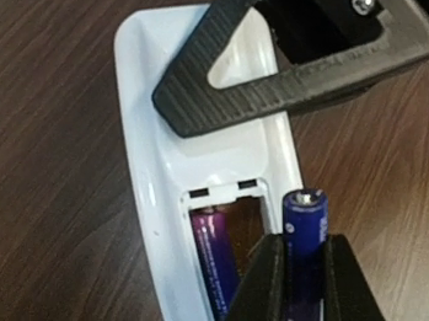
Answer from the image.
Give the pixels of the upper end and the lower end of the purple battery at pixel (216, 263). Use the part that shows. (208, 208) and (226, 319)
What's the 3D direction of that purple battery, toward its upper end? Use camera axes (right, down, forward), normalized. (-0.11, -0.99, 0.06)
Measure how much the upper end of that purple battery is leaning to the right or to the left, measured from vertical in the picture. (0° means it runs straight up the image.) left by 9 degrees
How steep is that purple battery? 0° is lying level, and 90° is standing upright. 20 degrees
